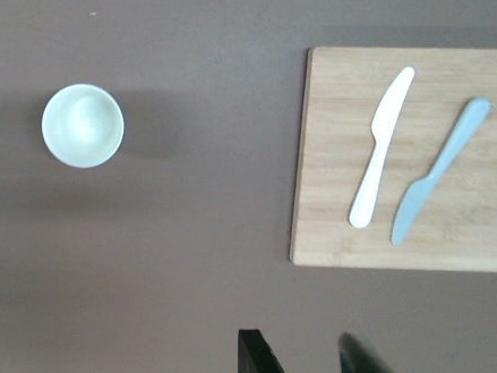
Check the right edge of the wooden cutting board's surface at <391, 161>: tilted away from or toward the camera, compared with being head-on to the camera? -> Away
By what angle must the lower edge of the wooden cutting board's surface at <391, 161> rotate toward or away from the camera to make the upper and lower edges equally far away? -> Turn it toward the camera by 11 degrees
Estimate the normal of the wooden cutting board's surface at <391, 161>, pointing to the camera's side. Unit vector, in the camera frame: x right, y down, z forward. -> (0.20, 0.22, -0.95)
